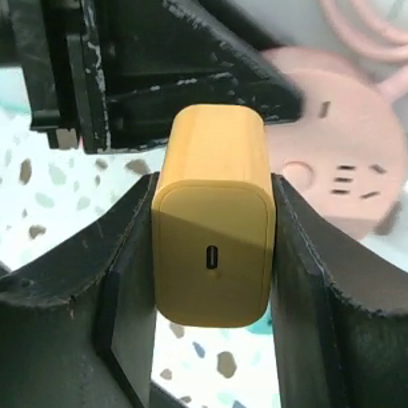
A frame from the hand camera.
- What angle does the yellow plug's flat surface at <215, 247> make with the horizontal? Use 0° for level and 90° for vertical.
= 29°
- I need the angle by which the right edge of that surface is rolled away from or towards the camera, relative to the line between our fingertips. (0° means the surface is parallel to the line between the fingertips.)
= 1° towards
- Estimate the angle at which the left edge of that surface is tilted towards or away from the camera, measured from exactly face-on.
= 1° away
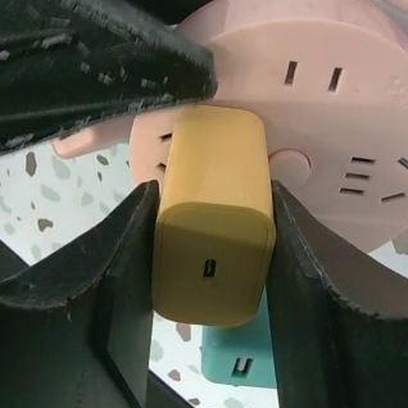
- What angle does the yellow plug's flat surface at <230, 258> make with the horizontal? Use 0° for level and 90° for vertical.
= 33°
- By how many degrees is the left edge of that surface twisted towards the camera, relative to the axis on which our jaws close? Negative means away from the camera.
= -2
